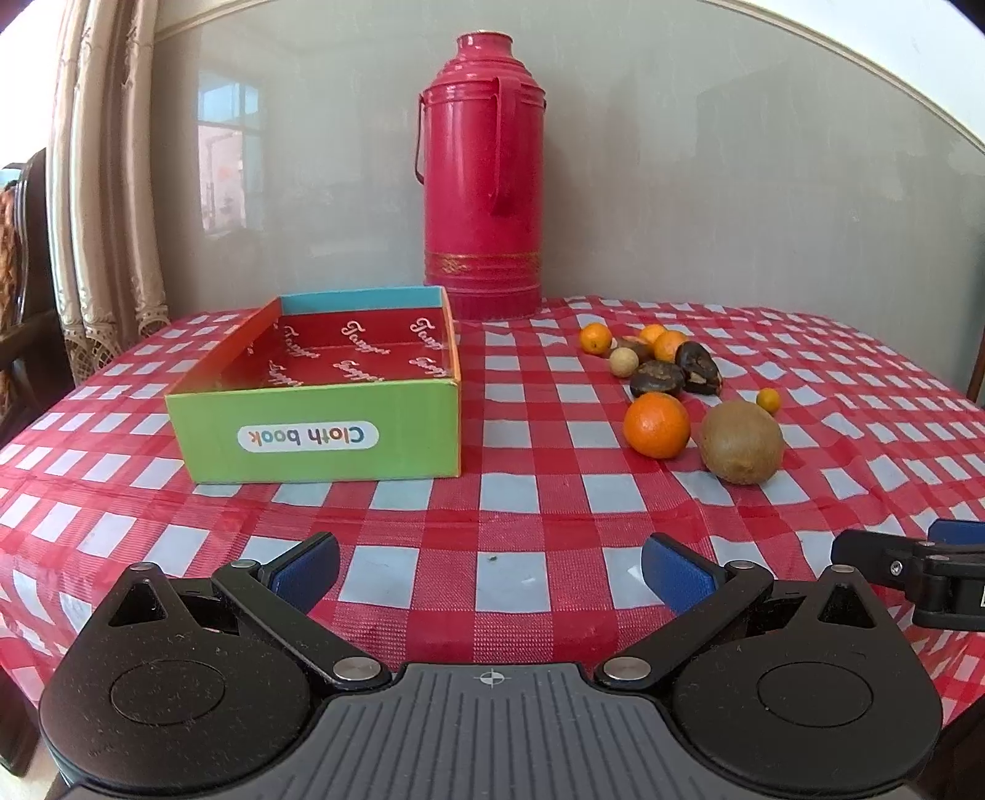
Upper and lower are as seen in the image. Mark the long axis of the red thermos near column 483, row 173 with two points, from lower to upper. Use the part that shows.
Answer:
column 486, row 319 and column 480, row 30
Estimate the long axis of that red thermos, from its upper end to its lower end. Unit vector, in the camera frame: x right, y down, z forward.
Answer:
x=0.01, y=0.89, z=0.45
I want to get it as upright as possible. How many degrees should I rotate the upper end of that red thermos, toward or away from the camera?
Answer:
Turn it away from the camera by 1°
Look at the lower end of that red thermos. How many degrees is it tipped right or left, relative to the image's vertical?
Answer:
Right by 1°
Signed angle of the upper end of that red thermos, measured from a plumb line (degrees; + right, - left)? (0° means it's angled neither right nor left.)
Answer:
-1
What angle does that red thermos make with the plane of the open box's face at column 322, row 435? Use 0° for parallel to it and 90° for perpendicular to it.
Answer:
2°
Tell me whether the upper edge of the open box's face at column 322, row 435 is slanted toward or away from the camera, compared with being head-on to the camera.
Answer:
Toward the camera
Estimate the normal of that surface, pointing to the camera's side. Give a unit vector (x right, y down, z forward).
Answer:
x=0.13, y=0.48, z=-0.87
